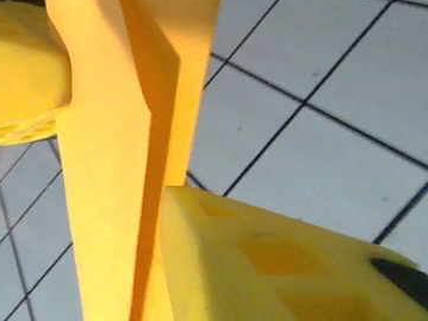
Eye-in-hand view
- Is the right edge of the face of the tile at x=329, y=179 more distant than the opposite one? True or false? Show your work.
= Normal (right, down, forward): x=-0.56, y=-0.45, z=-0.70
Result: false
